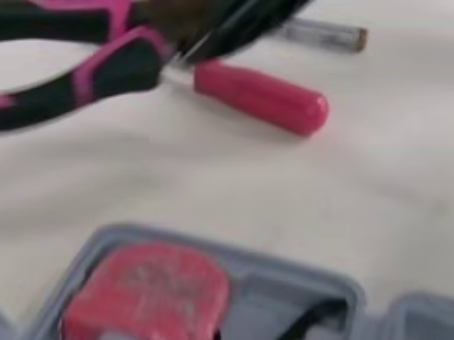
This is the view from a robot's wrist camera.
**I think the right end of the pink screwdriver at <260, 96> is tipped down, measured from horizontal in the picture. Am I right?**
yes

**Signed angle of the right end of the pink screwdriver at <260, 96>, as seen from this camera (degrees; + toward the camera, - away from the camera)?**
23

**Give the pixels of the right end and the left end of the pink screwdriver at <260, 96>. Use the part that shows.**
<326, 122> and <193, 71>

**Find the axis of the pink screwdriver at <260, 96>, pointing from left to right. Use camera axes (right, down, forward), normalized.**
(0.85, 0.36, -0.39)

